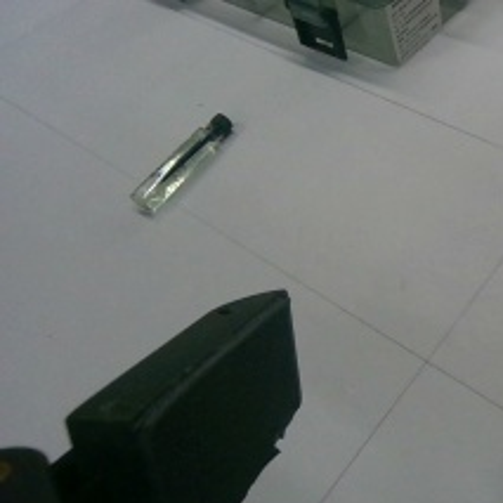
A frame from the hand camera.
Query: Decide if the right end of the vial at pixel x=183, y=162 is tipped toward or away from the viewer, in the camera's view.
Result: Away from the viewer.
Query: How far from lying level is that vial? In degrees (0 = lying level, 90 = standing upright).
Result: 3 degrees.
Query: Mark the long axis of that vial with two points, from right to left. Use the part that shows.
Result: x=227, y=118 and x=137, y=207
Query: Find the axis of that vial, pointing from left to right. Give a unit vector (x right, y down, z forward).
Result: x=0.61, y=-0.78, z=0.16
